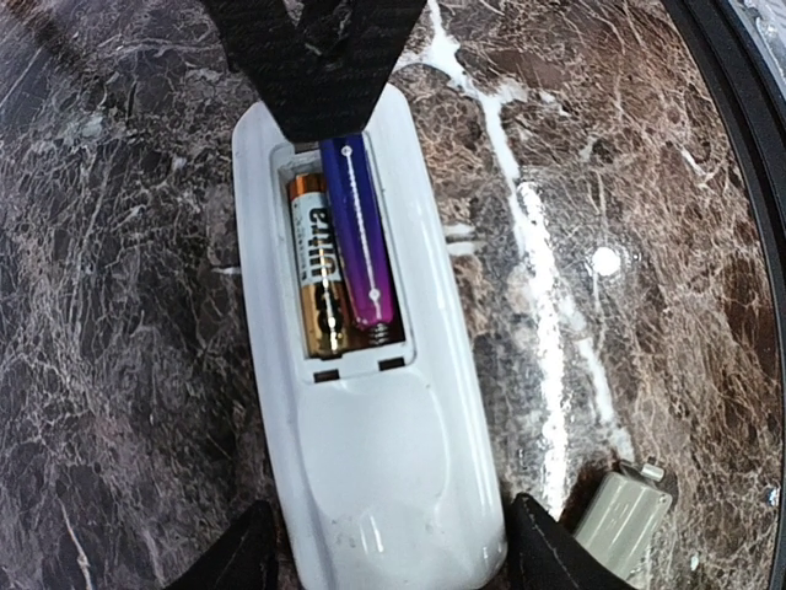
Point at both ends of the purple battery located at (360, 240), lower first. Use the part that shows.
(380, 342) and (341, 137)
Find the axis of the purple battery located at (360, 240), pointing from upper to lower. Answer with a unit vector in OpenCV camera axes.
[0.19, 0.98, -0.07]
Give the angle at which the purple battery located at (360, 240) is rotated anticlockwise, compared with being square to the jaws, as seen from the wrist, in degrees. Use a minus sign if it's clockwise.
11
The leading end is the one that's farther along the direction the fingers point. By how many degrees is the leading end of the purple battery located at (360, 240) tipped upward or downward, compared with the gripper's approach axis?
62 deg upward
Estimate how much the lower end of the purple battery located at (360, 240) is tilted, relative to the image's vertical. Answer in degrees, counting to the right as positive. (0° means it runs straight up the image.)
11
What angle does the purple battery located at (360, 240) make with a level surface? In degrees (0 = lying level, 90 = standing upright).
8 deg
